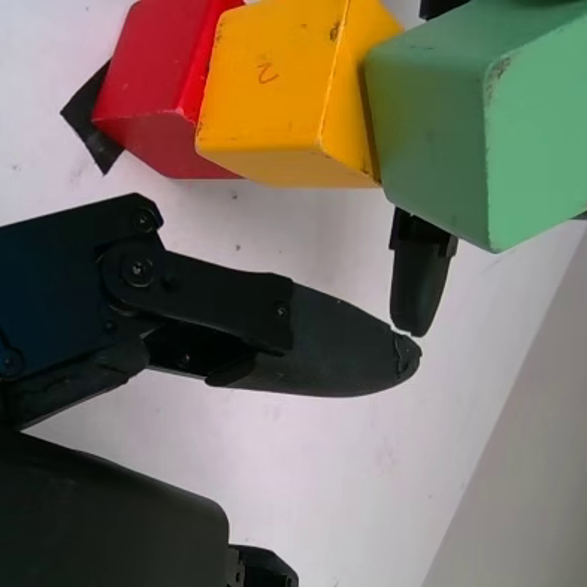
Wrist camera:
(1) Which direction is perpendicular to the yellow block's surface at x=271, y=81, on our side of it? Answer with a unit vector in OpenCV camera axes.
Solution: x=-0.50, y=-0.14, z=-0.86
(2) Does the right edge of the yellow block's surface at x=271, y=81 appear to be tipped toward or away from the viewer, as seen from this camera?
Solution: toward
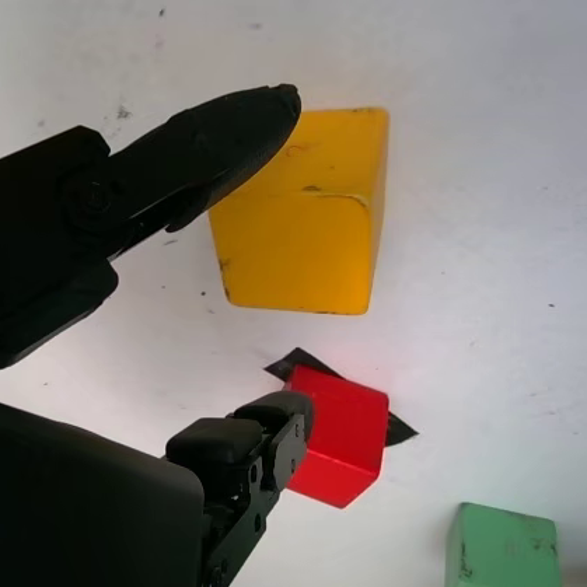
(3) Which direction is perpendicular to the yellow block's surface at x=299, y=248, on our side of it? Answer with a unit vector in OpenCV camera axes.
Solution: x=-0.21, y=0.66, z=-0.72
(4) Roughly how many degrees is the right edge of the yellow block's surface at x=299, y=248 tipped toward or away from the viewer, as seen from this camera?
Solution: 15° toward
